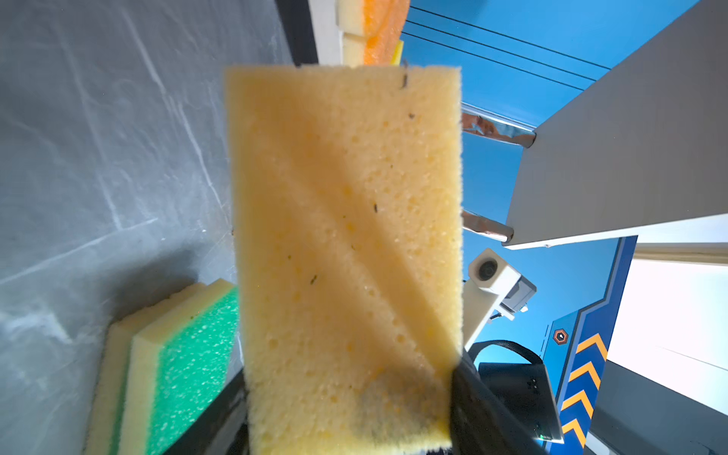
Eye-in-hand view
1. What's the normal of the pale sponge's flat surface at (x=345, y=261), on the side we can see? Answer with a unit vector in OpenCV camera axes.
[0.13, 0.09, -0.99]
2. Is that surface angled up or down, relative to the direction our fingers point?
Up.
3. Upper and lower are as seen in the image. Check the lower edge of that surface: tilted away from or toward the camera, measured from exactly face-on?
Away from the camera.
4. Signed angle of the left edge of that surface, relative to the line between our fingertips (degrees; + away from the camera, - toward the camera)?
-5
